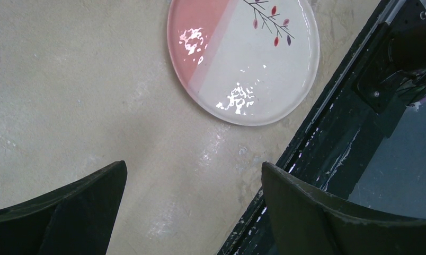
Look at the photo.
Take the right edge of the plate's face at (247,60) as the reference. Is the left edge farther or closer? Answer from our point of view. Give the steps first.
Normal (right, down, forward): x=0.35, y=0.02, z=-0.94
Result: Closer.

